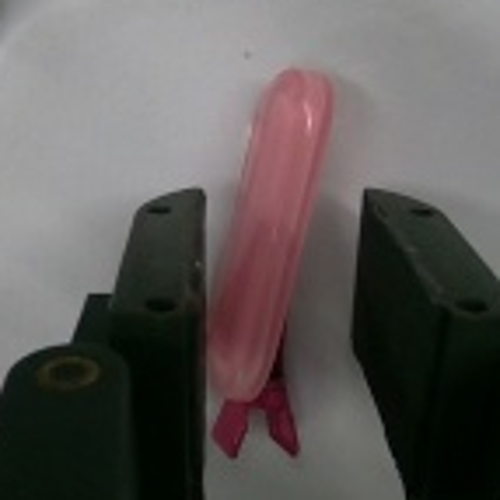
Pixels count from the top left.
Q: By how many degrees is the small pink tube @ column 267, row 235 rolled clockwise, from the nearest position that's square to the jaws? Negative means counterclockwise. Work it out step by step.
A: Ends: upper column 303, row 70; lower column 231, row 400
Axis, lower to upper (right, down, forward): [0.21, -0.98, -0.04]
Fingers: [-0.04, -0.34, 0.94]
Result: 12
